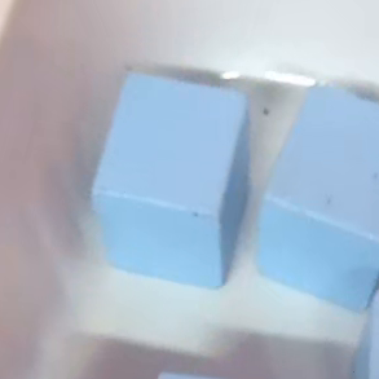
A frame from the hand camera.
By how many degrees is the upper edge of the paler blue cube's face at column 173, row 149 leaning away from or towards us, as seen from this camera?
away by 35 deg
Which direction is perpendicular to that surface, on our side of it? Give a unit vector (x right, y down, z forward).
(-0.07, -0.54, -0.84)
